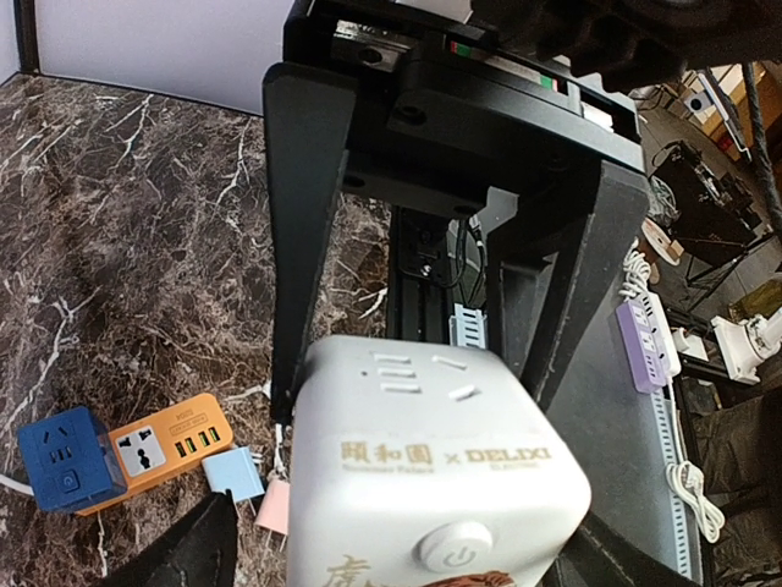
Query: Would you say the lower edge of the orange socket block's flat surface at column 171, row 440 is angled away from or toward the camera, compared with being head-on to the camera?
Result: Toward.
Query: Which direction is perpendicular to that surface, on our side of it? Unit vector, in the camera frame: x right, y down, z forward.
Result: (0.36, -0.53, -0.76)
